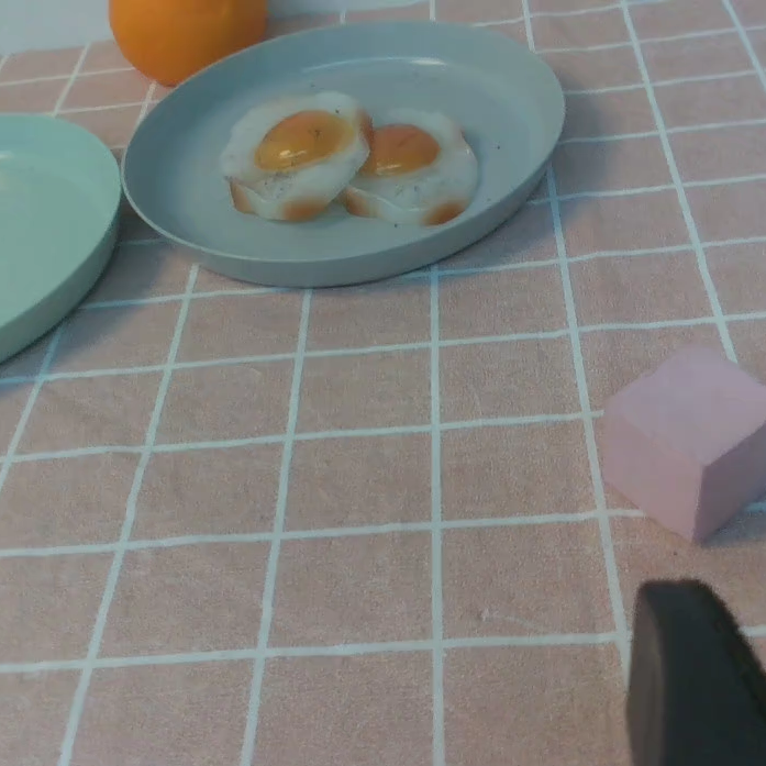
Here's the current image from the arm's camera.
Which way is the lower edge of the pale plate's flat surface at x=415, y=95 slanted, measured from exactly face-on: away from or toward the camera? Toward.
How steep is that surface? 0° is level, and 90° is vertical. 1 degree.
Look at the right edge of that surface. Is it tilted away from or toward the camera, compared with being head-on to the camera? Toward.
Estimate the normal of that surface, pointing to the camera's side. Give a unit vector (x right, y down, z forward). (-0.13, -0.70, -0.70)
